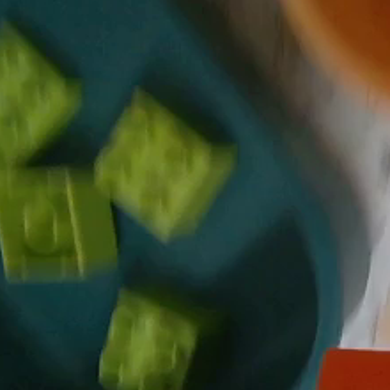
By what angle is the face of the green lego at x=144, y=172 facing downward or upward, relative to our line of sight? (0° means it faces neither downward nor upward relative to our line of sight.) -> down by 13 degrees
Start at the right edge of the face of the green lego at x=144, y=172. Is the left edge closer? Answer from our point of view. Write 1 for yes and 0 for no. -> 0
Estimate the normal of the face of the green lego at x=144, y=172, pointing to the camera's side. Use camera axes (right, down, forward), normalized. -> x=-0.52, y=0.21, z=-0.83
